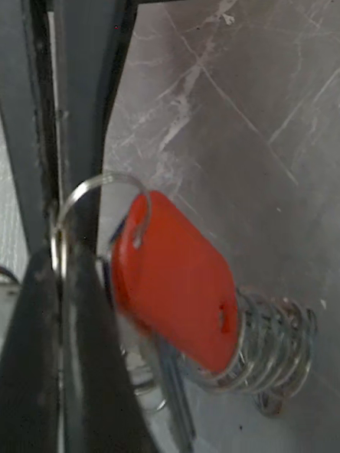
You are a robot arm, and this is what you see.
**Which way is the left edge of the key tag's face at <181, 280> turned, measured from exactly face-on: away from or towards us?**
towards us

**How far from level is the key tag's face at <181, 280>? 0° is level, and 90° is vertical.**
60°

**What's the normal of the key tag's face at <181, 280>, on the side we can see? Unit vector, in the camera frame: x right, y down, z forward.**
[0.86, 0.06, -0.50]

